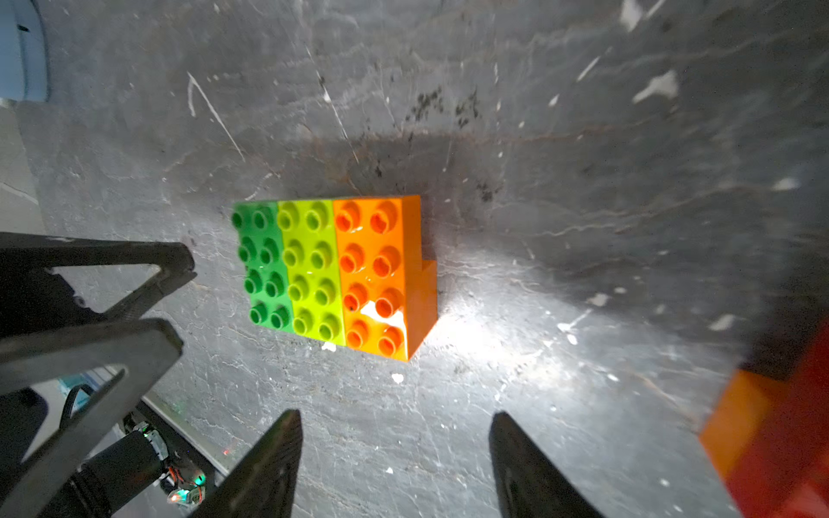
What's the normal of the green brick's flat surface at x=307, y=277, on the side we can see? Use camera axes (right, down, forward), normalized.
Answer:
[-0.37, 0.23, -0.90]
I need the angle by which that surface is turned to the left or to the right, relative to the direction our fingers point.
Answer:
25 degrees to the left
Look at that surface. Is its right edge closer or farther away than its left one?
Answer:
closer
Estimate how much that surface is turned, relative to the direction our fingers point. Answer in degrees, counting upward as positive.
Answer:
11
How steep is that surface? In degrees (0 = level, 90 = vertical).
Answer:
2 degrees
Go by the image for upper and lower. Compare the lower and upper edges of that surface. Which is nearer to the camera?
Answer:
the upper edge
